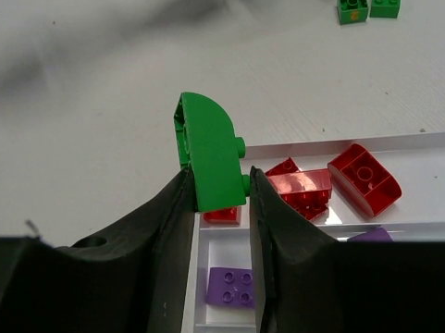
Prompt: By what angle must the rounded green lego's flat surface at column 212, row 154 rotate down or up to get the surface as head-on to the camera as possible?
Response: Turn it 15 deg down.

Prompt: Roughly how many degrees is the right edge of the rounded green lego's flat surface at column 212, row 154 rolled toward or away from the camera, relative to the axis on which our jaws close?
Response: 16 deg away from the camera.

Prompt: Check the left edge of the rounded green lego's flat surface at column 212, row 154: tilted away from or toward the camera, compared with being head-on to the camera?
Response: Toward the camera.

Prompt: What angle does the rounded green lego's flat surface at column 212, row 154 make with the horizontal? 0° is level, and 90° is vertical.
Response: 28 deg.

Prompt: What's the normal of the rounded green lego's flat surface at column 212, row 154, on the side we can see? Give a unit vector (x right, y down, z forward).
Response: x=0.24, y=-0.21, z=-0.95

